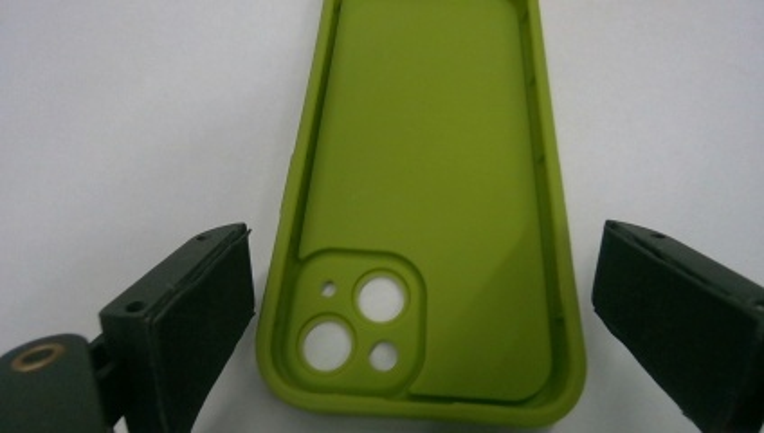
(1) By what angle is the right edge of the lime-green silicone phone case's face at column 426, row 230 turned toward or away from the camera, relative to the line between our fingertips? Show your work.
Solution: Normal (right, down, forward): (0.01, -0.39, -0.92)
Line between the fingertips: (1.00, 0.00, 0.00)
Result: 0 degrees.
